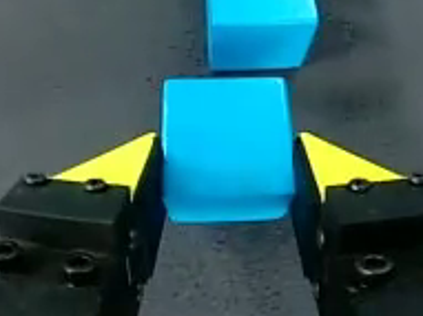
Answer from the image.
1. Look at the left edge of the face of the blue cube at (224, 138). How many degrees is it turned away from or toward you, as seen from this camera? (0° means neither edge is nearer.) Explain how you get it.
Normal (right, down, forward): [0.00, -0.20, -0.98]
Result: Toward by 1 degree
